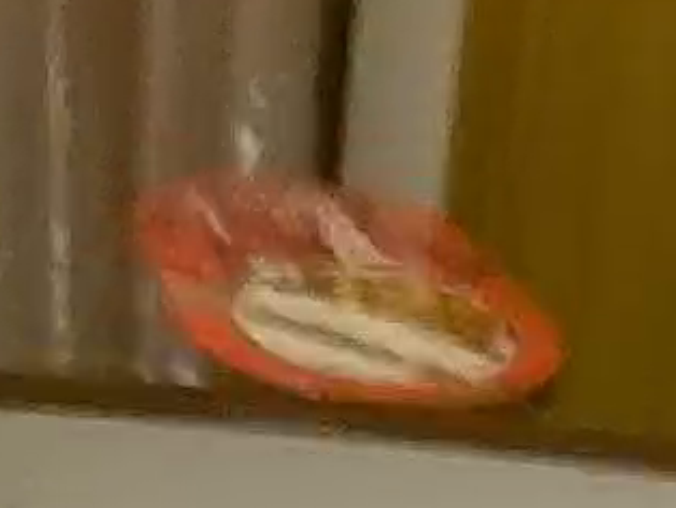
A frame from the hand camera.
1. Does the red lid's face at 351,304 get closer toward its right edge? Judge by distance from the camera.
no
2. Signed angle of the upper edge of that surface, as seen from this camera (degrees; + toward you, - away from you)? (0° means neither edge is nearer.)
-66
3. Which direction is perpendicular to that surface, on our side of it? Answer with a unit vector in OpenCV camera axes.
x=0.08, y=-0.93, z=-0.37
